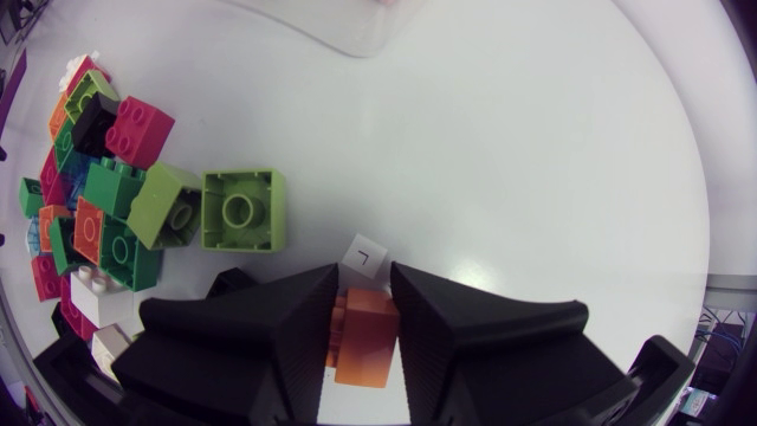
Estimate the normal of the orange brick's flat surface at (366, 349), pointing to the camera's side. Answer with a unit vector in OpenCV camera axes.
(0.08, -0.07, -1.00)
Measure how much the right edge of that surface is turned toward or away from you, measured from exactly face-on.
2° away.
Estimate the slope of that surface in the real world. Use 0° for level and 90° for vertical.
3°.
